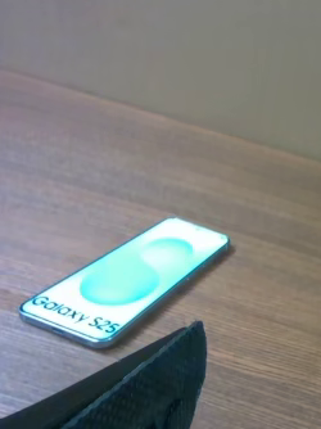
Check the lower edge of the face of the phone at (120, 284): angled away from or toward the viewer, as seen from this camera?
toward

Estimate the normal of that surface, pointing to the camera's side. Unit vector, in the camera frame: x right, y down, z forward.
(0.00, -0.85, -0.52)

